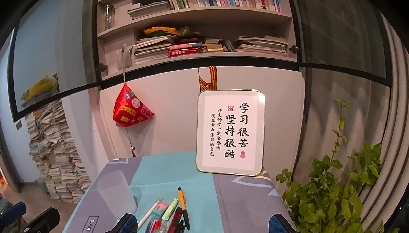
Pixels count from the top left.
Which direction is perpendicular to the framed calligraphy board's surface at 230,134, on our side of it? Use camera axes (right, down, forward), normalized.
x=-0.28, y=-0.16, z=-0.95

